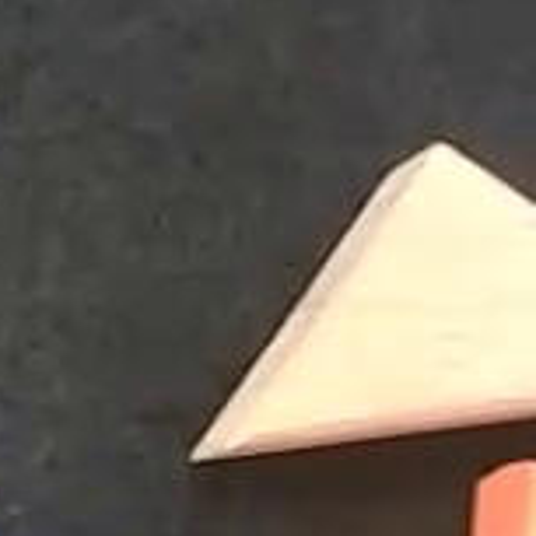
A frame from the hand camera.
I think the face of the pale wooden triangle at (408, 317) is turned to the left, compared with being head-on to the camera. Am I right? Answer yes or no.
no

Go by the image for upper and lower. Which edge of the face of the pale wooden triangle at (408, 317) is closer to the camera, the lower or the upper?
the lower edge

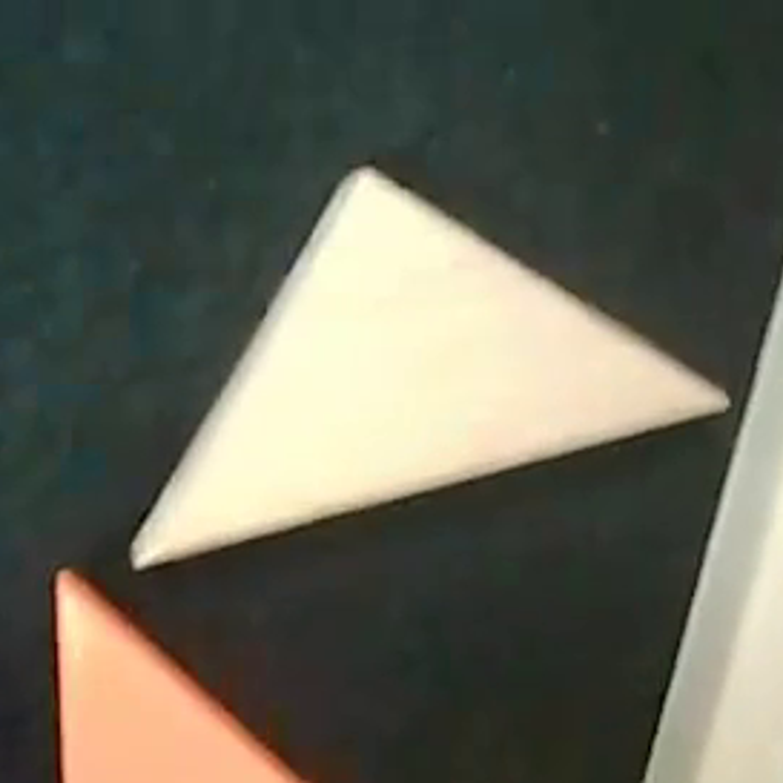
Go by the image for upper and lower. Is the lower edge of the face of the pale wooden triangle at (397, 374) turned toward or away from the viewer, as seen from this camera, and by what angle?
8 degrees away from the viewer

